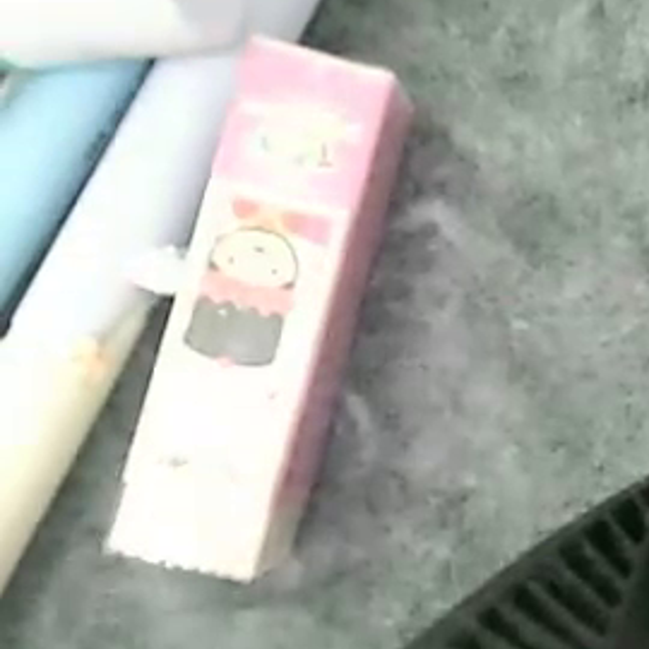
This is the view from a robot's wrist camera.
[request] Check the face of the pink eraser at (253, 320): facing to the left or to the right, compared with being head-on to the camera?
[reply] Left
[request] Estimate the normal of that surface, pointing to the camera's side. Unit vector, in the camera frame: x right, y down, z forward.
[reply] [-0.23, -0.04, -0.97]
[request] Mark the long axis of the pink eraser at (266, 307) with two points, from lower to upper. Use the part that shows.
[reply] (190, 571) and (338, 55)
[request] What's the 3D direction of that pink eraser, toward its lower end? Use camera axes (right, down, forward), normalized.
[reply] [-0.25, 0.97, 0.03]
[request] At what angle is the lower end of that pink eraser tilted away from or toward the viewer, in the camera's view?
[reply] Away by 1 degree
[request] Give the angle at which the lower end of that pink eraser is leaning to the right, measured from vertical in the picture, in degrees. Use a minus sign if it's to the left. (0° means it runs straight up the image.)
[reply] -16
